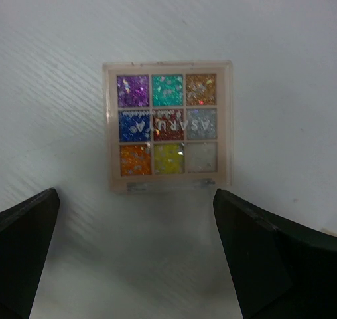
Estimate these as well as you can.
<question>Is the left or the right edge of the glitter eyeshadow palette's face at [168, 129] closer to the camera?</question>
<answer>the left edge</answer>
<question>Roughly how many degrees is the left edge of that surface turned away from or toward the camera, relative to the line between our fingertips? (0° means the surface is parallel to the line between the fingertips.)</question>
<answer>5° toward the camera</answer>
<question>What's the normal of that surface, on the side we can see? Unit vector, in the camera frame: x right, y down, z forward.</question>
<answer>(0.21, 0.08, -0.98)</answer>
